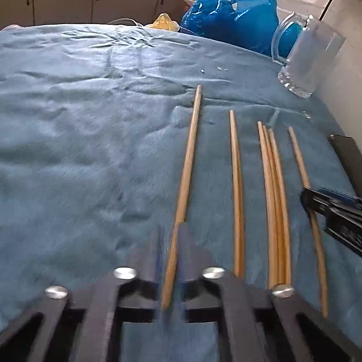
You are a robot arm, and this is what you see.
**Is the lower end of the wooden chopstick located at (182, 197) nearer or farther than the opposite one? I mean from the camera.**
Nearer

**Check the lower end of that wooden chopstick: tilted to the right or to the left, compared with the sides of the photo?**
To the left

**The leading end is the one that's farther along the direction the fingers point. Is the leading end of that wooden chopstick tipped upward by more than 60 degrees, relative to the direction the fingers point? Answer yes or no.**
No

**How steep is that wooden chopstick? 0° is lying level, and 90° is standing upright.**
1 degree

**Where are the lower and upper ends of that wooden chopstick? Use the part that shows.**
(162, 309) and (199, 84)

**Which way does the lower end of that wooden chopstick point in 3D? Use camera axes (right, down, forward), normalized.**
[-0.14, 0.82, -0.56]

